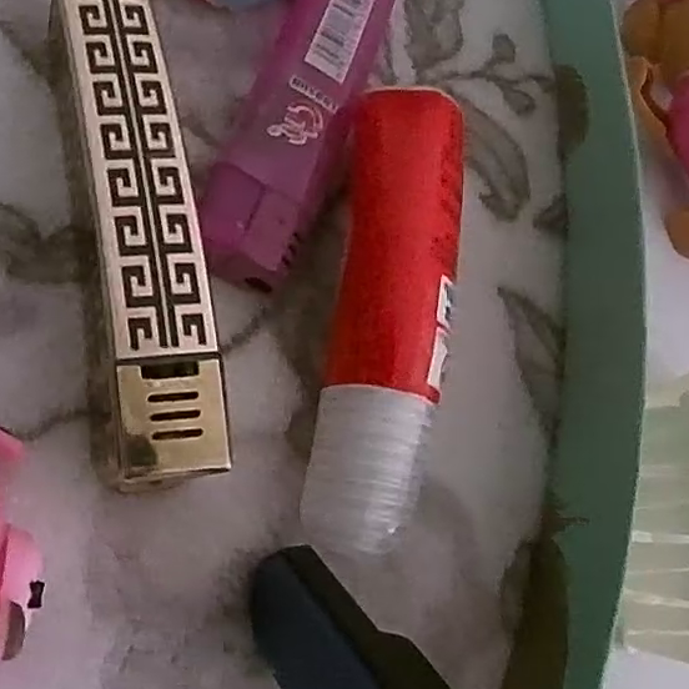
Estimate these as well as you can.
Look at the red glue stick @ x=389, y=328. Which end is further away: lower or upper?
upper

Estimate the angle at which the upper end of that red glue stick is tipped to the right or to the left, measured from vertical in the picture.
right by 8 degrees

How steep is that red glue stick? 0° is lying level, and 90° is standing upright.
9 degrees

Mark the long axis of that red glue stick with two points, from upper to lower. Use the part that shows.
x=407, y=86 and x=342, y=566

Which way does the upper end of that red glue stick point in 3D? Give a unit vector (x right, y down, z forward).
[0.16, -0.98, 0.15]

